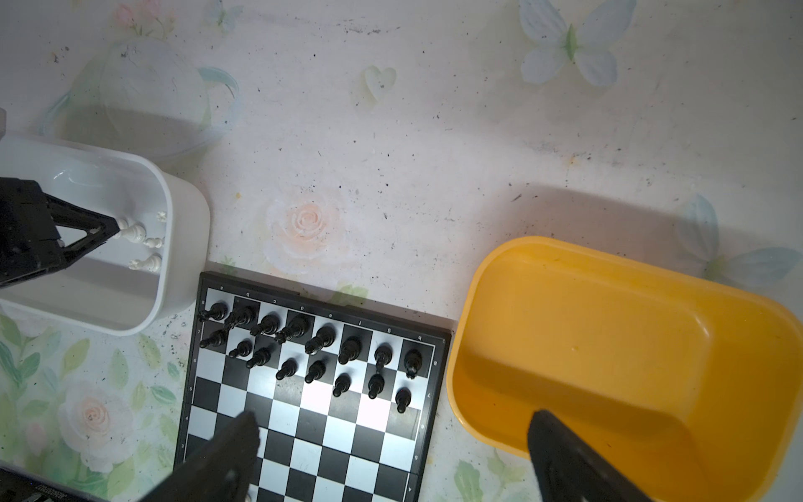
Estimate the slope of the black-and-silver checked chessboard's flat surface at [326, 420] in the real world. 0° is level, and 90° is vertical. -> 0°
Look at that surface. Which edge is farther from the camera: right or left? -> The left edge
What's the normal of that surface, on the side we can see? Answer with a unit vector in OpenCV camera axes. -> [-0.10, 0.00, -0.99]
